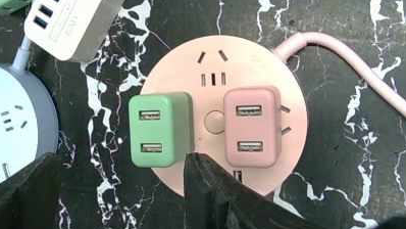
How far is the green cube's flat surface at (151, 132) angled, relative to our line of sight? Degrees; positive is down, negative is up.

7

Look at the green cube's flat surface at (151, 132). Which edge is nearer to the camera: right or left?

The right edge.

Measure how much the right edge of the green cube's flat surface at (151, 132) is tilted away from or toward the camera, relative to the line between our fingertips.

23° toward the camera.

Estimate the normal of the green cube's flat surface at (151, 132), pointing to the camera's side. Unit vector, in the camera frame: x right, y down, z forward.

x=-0.22, y=0.07, z=-0.97

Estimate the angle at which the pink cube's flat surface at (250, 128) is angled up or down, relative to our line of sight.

7° down.

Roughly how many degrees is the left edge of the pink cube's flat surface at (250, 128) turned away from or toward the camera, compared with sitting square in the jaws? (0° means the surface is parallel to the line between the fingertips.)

23° away from the camera.

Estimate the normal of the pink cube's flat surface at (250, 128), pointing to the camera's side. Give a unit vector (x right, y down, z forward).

x=-0.23, y=0.08, z=-0.97

